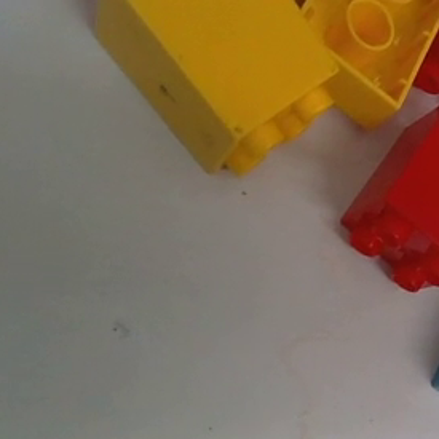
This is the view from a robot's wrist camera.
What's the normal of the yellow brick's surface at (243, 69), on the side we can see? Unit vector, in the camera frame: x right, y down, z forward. (0.19, -0.19, -0.96)
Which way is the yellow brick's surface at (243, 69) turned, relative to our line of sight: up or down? up
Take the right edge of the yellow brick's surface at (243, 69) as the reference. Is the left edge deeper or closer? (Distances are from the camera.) closer
